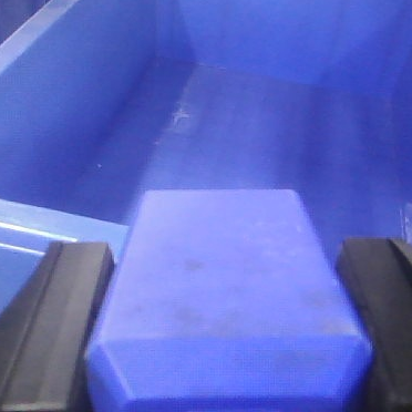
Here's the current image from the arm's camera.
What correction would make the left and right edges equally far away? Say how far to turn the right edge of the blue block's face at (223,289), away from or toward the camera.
Turn it toward the camera by 3 deg

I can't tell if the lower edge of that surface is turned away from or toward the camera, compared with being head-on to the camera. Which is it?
Toward

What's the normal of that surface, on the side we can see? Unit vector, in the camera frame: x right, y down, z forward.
(0.02, -0.86, -0.51)

